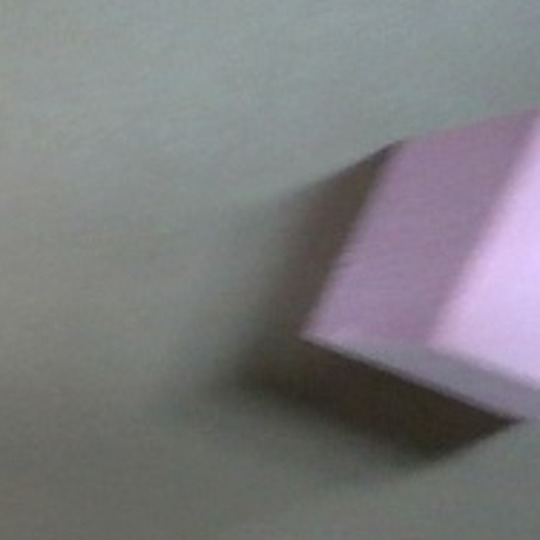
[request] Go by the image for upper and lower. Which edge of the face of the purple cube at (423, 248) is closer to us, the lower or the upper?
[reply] Lower.
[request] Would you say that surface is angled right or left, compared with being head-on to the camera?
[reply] Left.
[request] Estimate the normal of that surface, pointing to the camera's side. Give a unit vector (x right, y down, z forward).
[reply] [-0.84, -0.40, -0.36]
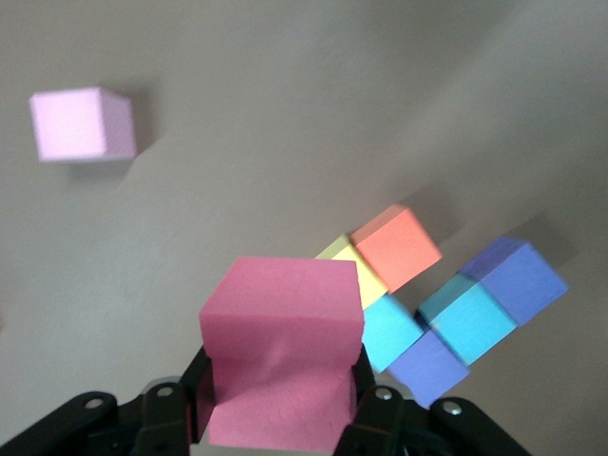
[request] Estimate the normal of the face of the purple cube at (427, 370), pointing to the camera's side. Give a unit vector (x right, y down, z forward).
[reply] [-0.07, 0.12, -0.99]
